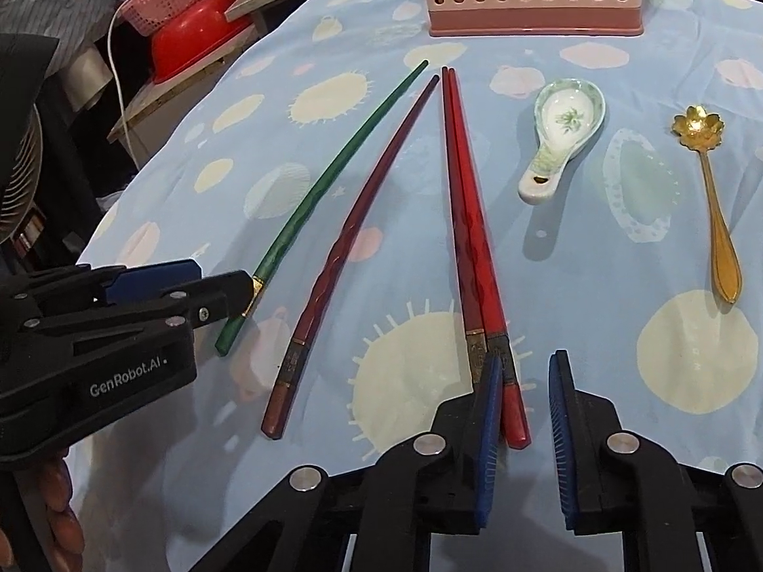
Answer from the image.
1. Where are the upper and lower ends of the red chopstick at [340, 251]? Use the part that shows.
[437, 75] and [270, 438]
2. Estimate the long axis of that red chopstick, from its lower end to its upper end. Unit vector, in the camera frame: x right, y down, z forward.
[0.31, -0.83, 0.46]
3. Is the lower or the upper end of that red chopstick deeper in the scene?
the upper end
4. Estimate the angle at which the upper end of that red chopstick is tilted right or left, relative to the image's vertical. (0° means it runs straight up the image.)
25° right
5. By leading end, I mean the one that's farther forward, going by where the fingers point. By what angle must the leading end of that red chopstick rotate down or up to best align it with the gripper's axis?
turn it 40° down
